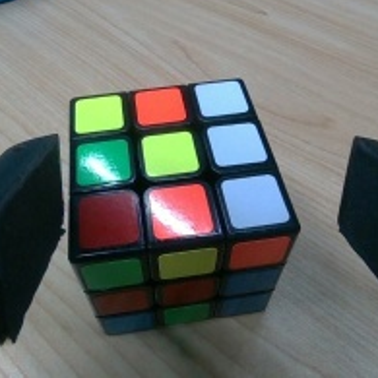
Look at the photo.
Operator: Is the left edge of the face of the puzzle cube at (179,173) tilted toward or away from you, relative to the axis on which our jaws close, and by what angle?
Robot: 3 degrees away from me
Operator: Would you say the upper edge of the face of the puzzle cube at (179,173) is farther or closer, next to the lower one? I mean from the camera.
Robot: farther
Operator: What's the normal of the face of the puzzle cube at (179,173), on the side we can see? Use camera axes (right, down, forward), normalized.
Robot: x=0.01, y=-0.51, z=-0.86
